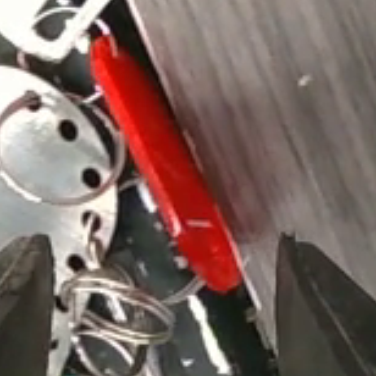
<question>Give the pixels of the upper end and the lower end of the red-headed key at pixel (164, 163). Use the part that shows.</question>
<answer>(101, 35) and (228, 291)</answer>
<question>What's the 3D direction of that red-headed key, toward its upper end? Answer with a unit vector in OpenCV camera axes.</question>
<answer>(-0.44, -0.89, -0.11)</answer>
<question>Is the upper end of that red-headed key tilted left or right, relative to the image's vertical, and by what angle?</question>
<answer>26 degrees left.</answer>
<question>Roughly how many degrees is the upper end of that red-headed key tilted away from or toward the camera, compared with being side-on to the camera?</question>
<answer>4 degrees toward.</answer>
